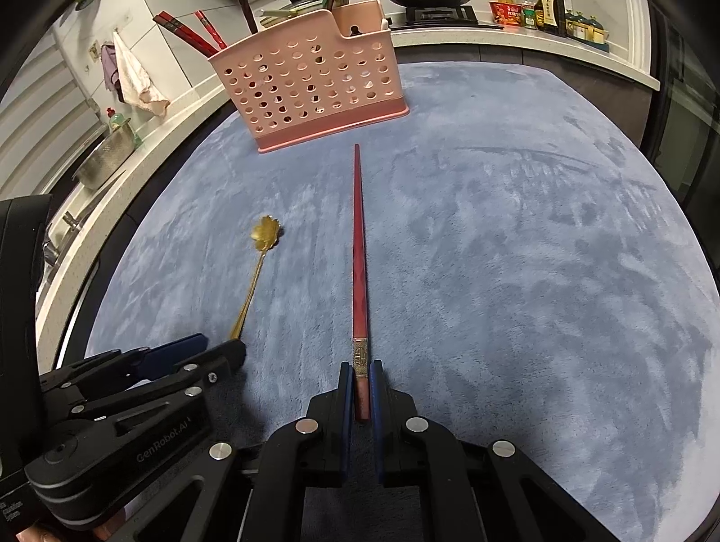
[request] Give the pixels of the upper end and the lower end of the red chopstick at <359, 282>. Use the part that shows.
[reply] <357, 143> and <362, 421>
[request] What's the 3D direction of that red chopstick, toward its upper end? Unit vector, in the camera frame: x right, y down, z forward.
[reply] (-0.02, -0.79, 0.61)
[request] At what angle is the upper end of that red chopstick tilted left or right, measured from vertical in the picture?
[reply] Left by 1 degree
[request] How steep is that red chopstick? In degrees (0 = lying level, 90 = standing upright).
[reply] 2 degrees
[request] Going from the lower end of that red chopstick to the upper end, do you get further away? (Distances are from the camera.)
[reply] Yes
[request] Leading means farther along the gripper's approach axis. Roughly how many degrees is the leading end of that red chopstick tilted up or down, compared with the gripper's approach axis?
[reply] Up by 44 degrees
